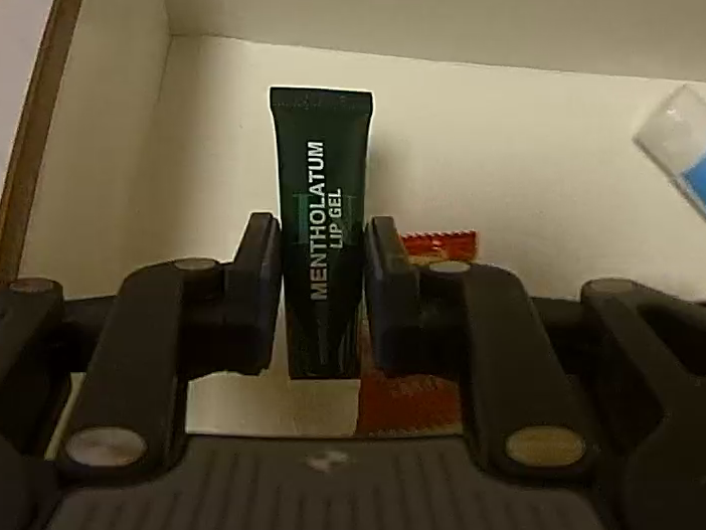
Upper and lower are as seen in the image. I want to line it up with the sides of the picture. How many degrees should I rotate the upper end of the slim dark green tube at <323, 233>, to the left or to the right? 0°.
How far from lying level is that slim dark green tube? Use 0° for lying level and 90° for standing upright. 1°.
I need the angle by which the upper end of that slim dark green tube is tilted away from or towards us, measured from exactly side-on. Away by 20°.
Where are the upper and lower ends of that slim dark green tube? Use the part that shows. <324, 88> and <322, 377>
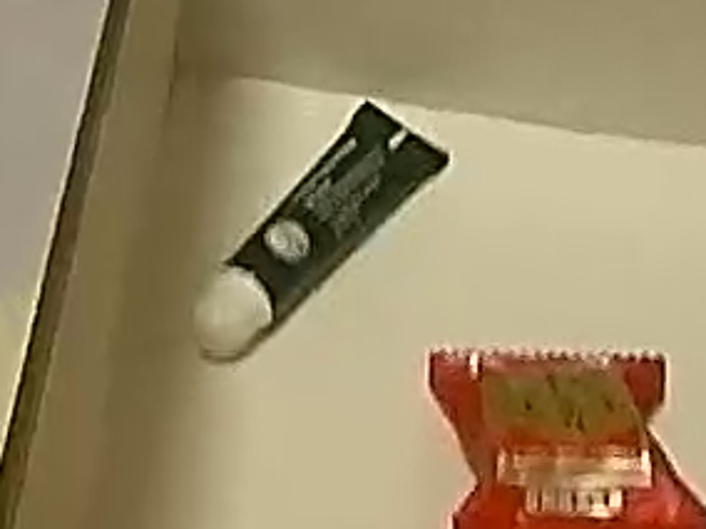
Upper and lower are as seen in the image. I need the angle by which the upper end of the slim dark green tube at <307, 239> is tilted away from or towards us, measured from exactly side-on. Away by 37°.
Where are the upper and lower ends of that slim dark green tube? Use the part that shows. <414, 125> and <201, 353>
